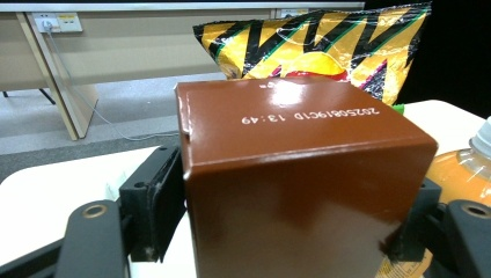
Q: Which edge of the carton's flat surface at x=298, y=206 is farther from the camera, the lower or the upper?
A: lower
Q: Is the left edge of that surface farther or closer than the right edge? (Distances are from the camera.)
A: closer
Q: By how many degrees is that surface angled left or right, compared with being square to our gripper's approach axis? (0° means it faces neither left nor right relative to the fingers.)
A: right by 11°
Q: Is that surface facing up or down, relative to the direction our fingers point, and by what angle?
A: down by 14°
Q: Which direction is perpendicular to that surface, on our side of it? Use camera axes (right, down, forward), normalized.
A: x=0.19, y=0.51, z=-0.84
